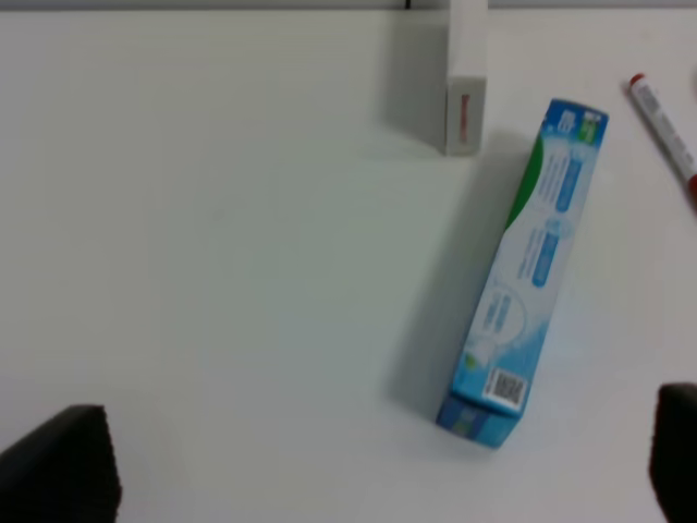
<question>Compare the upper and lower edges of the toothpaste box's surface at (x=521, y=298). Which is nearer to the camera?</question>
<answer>Lower</answer>
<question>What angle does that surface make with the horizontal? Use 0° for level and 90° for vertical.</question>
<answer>2 deg</answer>
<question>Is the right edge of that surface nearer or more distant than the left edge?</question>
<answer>More distant</answer>
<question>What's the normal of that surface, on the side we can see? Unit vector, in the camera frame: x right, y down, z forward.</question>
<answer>x=0.07, y=-0.52, z=-0.85</answer>
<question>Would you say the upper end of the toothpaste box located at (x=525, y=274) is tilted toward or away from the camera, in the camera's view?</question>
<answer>Away</answer>
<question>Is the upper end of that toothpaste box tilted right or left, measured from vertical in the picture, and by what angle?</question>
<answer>19 deg right</answer>
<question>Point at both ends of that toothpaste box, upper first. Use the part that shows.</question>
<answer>(x=584, y=104) and (x=469, y=439)</answer>
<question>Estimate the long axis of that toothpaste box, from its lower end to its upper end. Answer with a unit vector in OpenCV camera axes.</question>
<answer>x=0.40, y=-0.76, z=0.51</answer>
